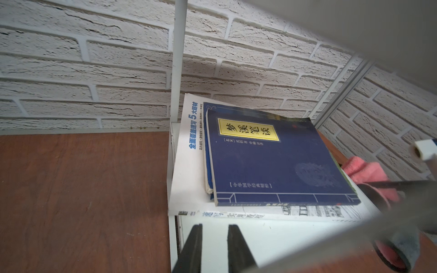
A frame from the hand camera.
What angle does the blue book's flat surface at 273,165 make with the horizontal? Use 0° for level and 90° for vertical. 4°.
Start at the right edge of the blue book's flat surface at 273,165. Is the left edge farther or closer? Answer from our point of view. Closer.
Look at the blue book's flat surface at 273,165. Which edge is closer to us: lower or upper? Lower.
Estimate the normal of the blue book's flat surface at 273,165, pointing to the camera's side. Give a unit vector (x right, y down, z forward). (0.25, -0.67, -0.70)
